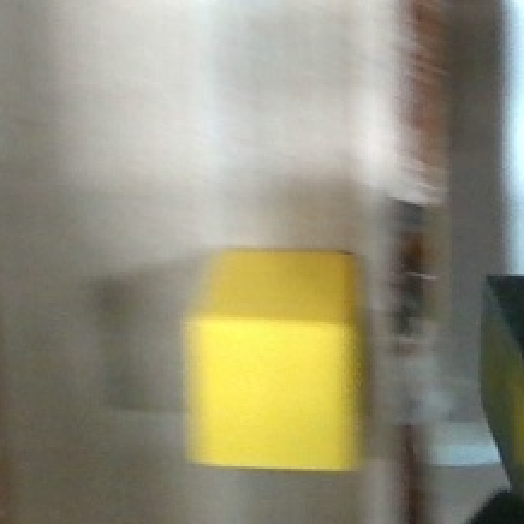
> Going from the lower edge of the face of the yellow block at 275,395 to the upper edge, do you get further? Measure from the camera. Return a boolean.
false
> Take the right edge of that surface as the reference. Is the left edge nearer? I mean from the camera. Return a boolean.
false
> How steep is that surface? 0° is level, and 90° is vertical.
2 deg
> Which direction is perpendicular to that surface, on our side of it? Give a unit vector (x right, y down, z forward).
x=-0.16, y=0.43, z=-0.89
